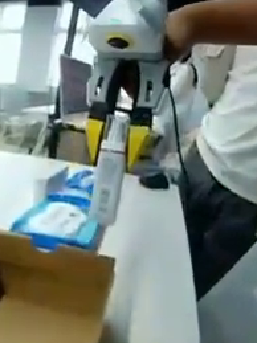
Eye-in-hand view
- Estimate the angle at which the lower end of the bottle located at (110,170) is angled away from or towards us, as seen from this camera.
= 2° towards us
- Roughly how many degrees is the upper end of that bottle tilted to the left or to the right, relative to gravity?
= 2° to the left
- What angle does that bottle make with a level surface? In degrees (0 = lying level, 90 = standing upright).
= 73°
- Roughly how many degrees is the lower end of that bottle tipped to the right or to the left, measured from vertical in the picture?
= 9° to the left
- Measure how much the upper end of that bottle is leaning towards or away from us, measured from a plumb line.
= 17° away from us
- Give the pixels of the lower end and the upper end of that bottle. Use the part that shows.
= (101,225) and (118,115)
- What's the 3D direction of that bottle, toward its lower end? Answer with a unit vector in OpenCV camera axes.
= x=-0.16, y=0.99, z=-0.04
